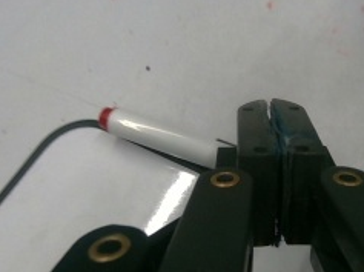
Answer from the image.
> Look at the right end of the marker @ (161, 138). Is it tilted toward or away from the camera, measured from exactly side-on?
Toward
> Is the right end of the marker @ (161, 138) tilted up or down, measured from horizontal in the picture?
Down
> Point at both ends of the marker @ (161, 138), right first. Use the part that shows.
(217, 159) and (100, 114)
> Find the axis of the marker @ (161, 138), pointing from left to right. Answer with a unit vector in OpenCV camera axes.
[0.88, 0.34, -0.34]
